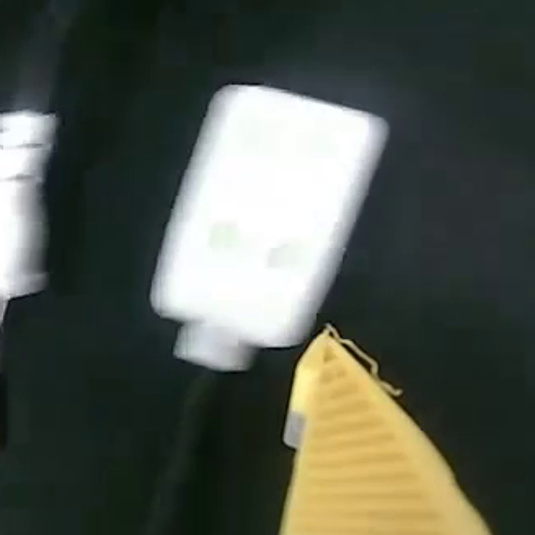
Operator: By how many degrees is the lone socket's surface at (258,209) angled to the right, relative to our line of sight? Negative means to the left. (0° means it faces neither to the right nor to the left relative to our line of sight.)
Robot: 0
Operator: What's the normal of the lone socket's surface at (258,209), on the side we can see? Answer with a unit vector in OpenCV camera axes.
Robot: [0.02, 0.04, -1.00]
